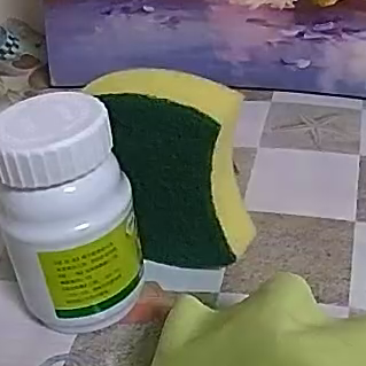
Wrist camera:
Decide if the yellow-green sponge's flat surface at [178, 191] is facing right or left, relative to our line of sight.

left

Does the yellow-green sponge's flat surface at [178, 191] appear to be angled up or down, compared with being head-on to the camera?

down

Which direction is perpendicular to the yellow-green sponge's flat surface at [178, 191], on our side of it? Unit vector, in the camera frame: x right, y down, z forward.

(-0.27, 0.59, -0.76)

